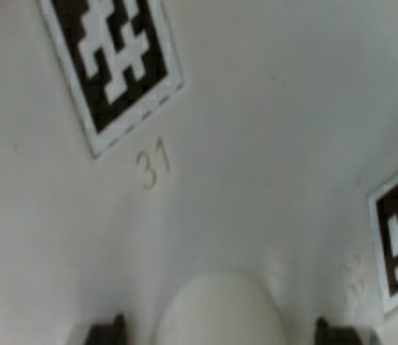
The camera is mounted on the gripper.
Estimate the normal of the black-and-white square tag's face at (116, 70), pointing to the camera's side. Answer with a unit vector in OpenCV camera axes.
x=0.05, y=0.30, z=-0.95

